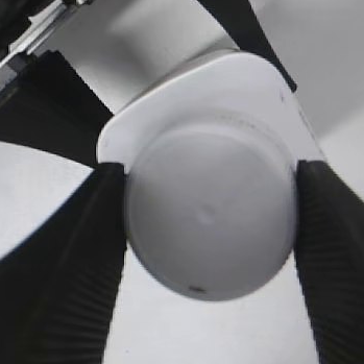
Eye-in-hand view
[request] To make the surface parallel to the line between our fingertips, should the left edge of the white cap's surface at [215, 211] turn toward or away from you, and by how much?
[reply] Turn it 7 degrees toward me
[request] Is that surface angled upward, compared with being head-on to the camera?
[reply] Nope
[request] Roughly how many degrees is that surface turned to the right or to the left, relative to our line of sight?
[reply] 6 degrees left
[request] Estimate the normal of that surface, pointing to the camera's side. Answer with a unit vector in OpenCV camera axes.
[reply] x=-0.16, y=0.13, z=-0.98
